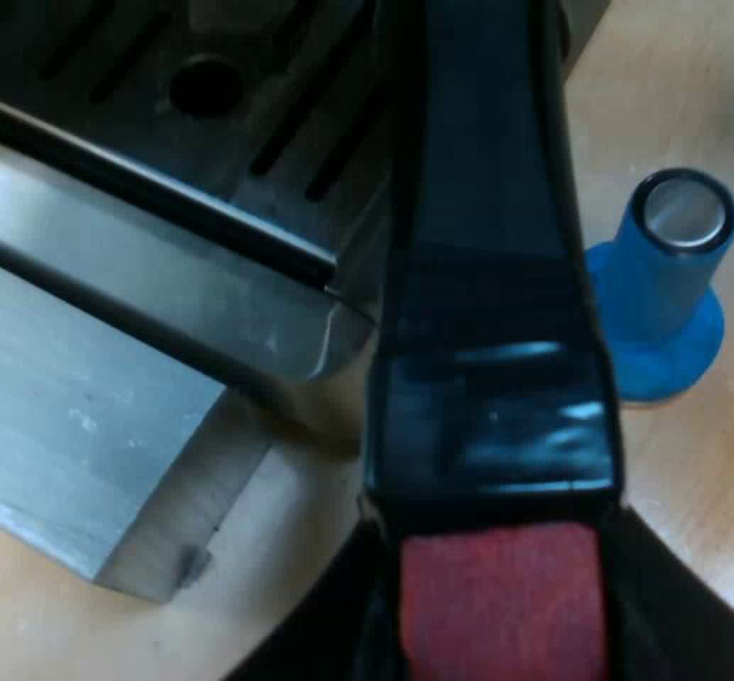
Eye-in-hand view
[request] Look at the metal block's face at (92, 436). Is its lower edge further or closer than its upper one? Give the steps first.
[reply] Normal (right, down, forward): (-0.10, -0.41, -0.91)
Result: closer
